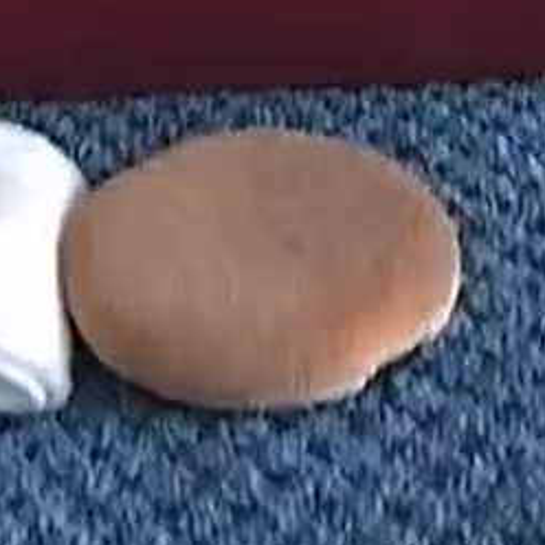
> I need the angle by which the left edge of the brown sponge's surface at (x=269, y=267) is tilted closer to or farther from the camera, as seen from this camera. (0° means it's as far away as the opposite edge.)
farther by 4°
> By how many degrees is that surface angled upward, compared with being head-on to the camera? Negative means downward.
48
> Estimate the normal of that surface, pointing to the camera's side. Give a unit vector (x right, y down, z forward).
x=-0.04, y=-0.74, z=-0.67
